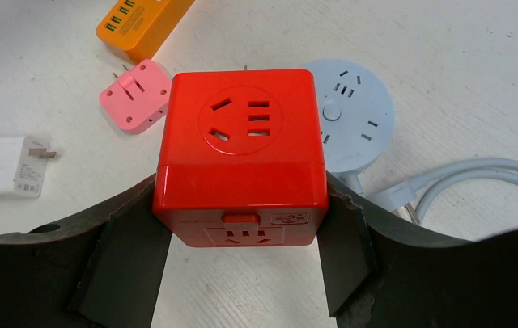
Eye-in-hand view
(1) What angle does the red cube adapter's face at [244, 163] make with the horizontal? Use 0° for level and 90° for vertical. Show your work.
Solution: Normal (right, down, forward): [-0.02, -0.42, -0.91]
Up: [-0.10, -0.22, -0.97]
Result: 13°
